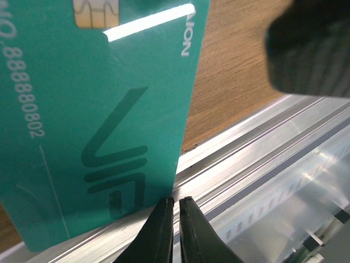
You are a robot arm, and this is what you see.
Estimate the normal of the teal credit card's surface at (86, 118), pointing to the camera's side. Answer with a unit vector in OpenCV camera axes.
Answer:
[0.50, 0.56, -0.66]
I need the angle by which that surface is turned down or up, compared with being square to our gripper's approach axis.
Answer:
Down by 16°
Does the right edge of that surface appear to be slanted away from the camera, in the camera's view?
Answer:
Yes
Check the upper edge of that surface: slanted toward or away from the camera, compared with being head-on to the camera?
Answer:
Toward the camera
